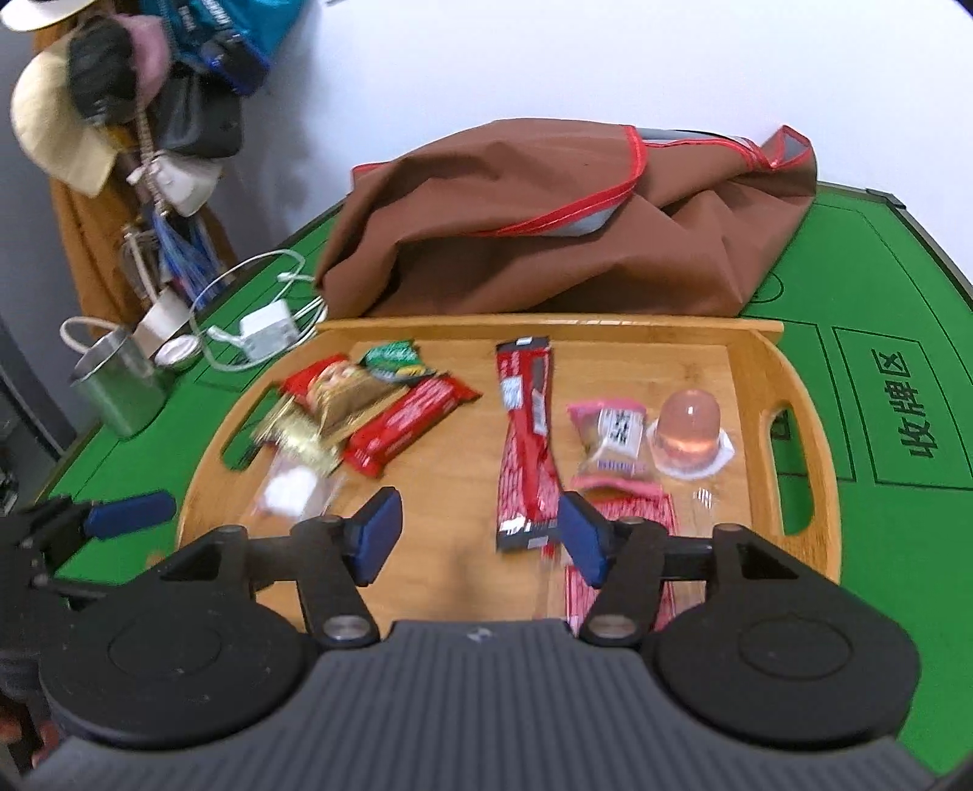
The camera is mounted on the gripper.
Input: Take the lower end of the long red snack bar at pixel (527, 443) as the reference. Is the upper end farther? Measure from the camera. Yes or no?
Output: Yes
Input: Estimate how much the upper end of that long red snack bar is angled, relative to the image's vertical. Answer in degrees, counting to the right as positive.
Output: -2
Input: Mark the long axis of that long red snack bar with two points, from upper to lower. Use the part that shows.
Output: (523, 337) and (530, 550)
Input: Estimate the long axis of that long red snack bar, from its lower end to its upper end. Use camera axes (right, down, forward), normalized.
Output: (0.04, -0.69, 0.72)
